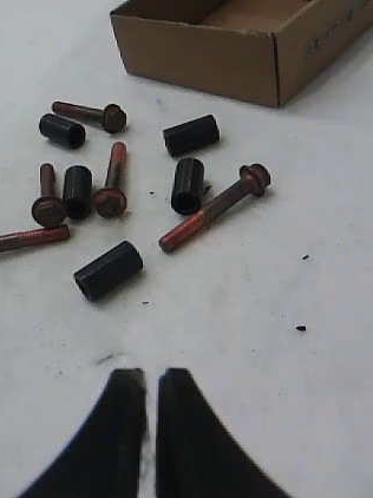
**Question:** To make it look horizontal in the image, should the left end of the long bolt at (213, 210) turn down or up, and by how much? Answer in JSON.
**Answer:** {"turn": "up", "degrees": 37}

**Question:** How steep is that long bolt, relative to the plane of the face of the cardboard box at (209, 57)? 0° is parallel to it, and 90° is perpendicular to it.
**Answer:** 77 degrees

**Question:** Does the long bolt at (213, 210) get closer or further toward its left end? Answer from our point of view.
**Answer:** Closer

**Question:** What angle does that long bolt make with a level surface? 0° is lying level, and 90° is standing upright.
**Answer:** 4 degrees

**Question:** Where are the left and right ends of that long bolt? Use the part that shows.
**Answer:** (162, 249) and (266, 169)

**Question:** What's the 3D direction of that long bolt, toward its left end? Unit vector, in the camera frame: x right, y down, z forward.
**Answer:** [-0.75, 0.58, -0.32]

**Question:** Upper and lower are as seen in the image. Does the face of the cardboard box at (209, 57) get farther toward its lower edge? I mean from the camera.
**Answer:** Yes

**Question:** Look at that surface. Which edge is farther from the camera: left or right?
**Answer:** Left

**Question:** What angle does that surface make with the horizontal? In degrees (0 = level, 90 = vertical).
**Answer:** 89 degrees

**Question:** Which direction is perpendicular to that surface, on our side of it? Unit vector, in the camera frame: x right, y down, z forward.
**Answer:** [-0.61, 0.64, -0.48]

